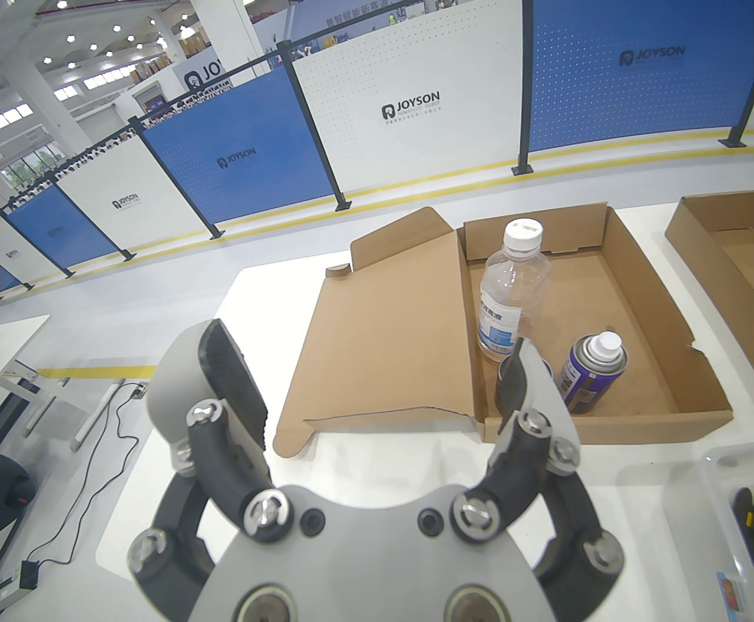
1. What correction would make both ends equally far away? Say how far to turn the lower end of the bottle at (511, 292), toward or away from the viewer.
Turn it toward the viewer by 39 degrees
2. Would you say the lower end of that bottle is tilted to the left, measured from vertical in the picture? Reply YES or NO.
YES
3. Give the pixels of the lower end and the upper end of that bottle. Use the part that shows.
(493, 360) and (530, 218)
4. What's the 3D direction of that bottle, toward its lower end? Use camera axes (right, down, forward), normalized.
(0.11, 0.74, 0.66)
